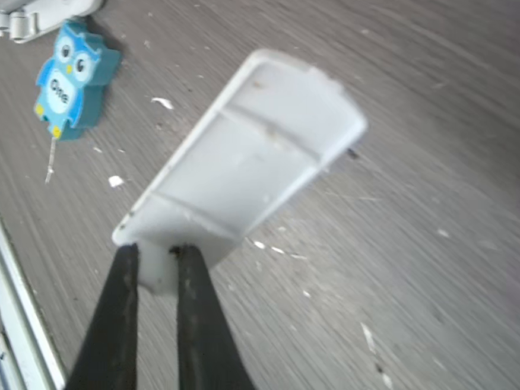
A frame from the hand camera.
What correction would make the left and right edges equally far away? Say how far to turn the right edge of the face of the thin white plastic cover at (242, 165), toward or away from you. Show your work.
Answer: Normal (right, down, forward): [0.04, 0.70, -0.72]
Result: Turn it 1 degree toward me.
